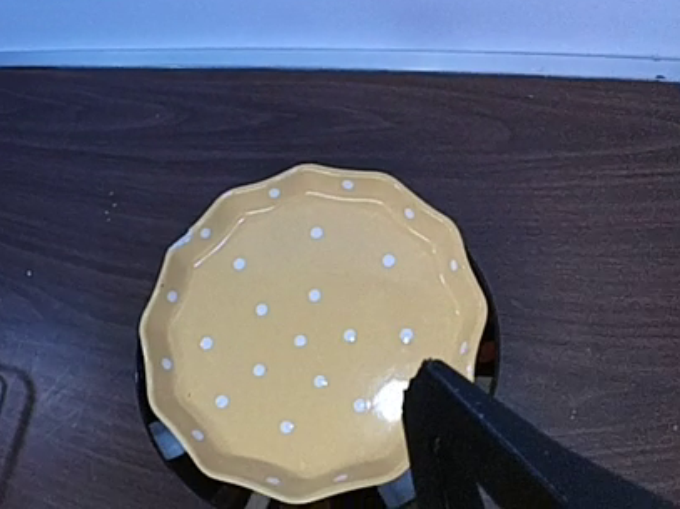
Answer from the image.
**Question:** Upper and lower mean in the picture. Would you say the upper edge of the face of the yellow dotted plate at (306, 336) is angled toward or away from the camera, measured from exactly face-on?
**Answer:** Away from the camera.

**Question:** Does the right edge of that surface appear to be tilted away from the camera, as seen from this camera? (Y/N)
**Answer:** N

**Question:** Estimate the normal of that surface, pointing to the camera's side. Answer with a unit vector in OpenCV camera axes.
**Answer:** [-0.11, -0.33, -0.94]

